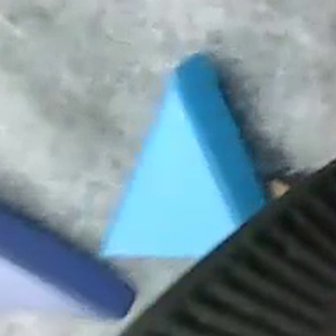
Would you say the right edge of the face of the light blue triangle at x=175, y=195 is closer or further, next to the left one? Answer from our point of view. closer
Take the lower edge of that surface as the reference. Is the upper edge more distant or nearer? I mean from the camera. nearer
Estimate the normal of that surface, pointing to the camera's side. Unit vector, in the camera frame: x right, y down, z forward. [-0.41, 0.64, -0.65]
